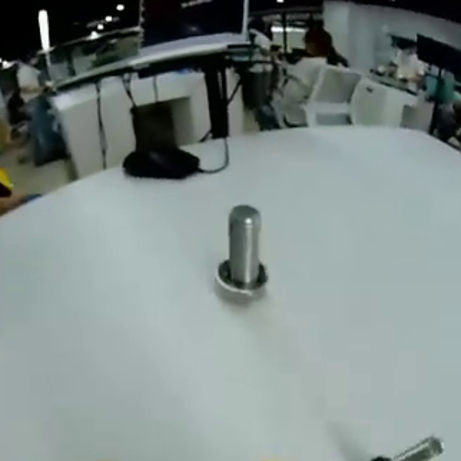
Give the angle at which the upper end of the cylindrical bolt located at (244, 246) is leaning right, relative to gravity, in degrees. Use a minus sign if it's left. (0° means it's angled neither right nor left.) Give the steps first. Ends: upper (243, 205); lower (243, 287)
Axis, lower to upper (right, down, forward): [-0.02, -0.84, -0.54]
Up: [-0.02, -0.83, -0.55]
Result: 0
